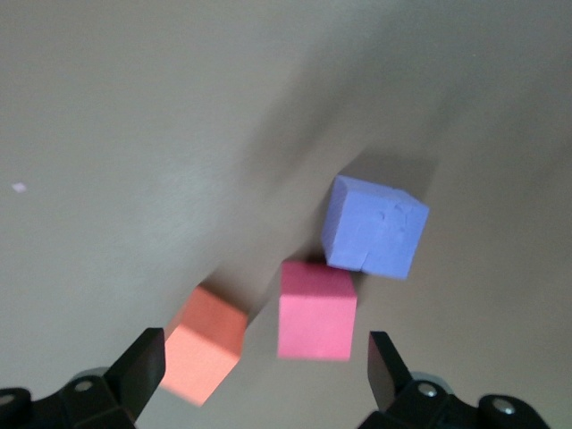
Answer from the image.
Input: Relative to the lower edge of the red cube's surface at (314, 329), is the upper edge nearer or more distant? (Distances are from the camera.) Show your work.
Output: Normal (right, down, forward): (0.00, 0.30, -0.95)
Result: Nearer.
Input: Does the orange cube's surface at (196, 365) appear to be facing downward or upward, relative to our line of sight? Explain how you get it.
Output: Normal (right, down, forward): (0.02, 0.29, -0.96)
Result: Down.
